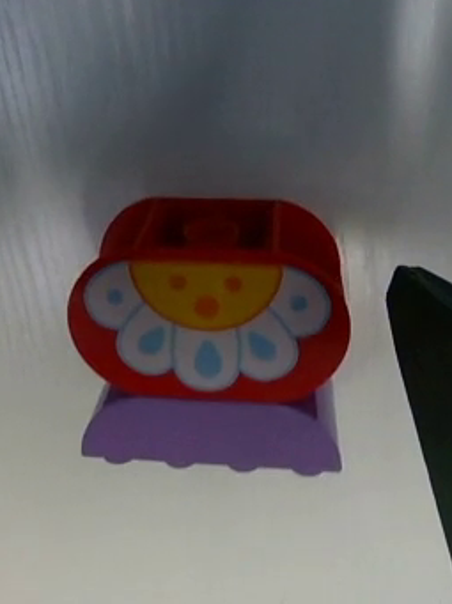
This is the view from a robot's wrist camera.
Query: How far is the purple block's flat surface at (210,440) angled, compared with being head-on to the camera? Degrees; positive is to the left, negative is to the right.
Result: 8
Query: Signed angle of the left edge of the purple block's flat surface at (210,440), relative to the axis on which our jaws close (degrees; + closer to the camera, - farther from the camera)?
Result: -7
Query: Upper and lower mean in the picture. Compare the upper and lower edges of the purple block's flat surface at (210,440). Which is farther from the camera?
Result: Lower.
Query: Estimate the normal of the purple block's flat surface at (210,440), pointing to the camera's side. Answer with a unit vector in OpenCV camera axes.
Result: (-0.08, 0.50, -0.86)
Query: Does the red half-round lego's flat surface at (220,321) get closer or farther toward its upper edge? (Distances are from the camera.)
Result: Closer.
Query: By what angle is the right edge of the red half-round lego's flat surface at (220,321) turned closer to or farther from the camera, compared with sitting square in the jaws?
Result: Closer by 8 deg.
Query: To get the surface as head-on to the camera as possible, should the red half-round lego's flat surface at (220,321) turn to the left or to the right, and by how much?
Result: Turn it right by 6 deg.
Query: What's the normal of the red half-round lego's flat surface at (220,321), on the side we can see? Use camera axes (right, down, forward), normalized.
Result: (-0.08, 0.47, -0.88)
